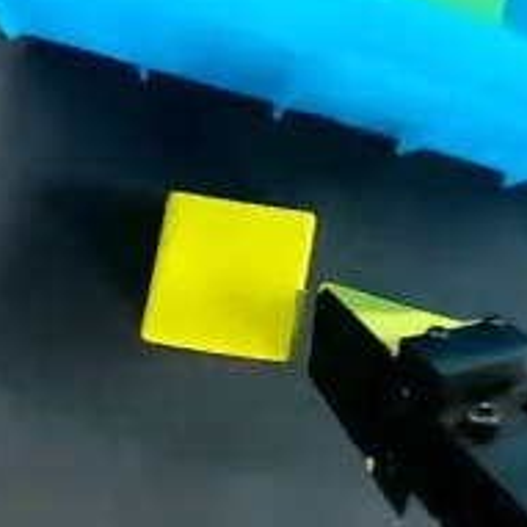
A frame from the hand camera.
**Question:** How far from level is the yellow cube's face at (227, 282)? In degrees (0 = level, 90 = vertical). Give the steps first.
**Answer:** Normal (right, down, forward): [0.13, 0.06, -0.99]
Up: [0.17, 0.01, -0.99]
Result: 4°.

